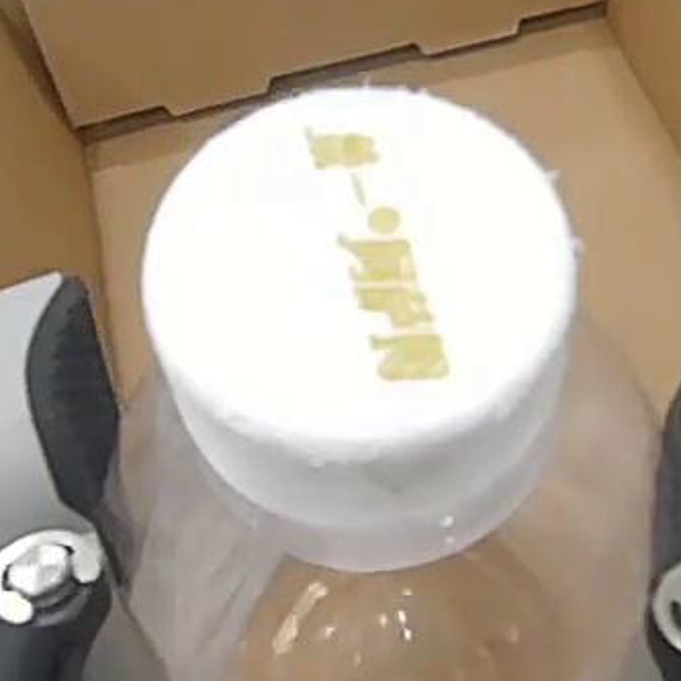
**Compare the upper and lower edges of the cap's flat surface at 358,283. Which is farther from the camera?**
upper

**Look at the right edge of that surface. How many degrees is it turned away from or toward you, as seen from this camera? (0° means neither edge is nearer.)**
toward by 2 deg

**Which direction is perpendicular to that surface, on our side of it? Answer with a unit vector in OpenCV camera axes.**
(-0.05, -0.52, -0.85)

